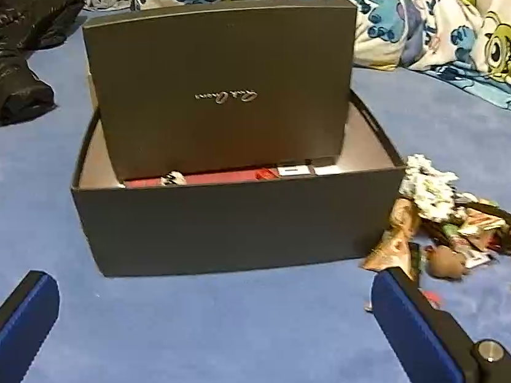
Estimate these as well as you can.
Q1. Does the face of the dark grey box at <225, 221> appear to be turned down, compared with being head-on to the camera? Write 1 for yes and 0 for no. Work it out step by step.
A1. Normal (right, down, forward): [0.14, 0.64, -0.75]
Result: 1

